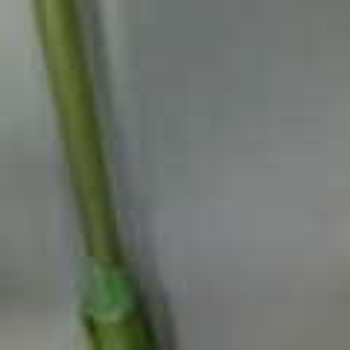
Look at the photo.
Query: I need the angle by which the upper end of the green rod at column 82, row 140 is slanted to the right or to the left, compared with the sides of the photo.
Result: 12° to the left
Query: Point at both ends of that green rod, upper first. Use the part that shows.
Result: column 52, row 0 and column 108, row 266
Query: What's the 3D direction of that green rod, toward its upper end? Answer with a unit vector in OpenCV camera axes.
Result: [-0.15, -0.96, -0.22]
